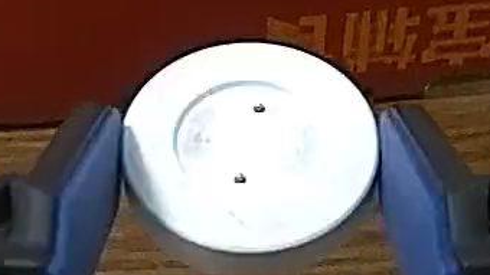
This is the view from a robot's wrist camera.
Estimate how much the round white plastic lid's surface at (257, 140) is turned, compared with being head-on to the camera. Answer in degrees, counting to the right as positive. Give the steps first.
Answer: Normal (right, down, forward): x=-0.06, y=-0.61, z=-0.79
Result: -3
